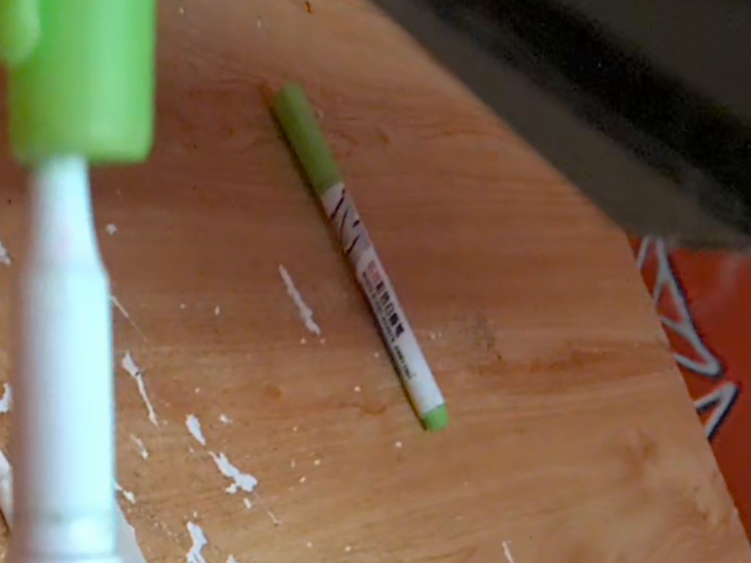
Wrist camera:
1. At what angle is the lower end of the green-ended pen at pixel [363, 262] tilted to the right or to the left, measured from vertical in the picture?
To the right by 25°.
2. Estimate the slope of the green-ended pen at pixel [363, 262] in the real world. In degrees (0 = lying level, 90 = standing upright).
1°.
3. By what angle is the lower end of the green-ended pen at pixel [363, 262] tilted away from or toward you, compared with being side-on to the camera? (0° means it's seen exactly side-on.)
Toward me by 9°.
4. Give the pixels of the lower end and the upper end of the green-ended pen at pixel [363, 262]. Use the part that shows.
[441, 428] and [281, 88]
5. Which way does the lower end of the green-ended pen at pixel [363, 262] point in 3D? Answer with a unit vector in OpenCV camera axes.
(0.47, 0.87, -0.14)
